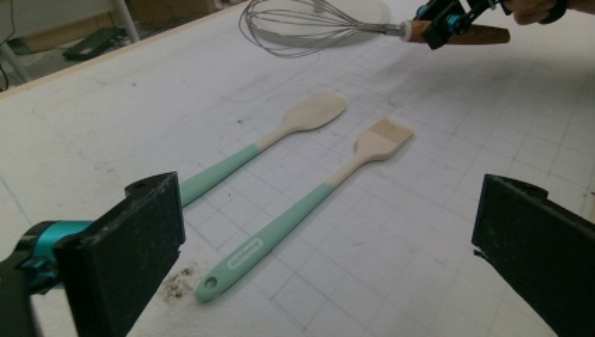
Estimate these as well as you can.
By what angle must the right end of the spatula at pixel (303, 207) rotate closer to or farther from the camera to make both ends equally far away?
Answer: Turn it 31 deg closer to the camera.
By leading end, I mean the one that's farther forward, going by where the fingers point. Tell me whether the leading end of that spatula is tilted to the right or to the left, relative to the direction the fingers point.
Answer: Right.
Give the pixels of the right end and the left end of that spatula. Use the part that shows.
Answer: (402, 120) and (198, 298)
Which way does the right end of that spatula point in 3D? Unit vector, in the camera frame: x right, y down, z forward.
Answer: (0.69, -0.53, 0.49)
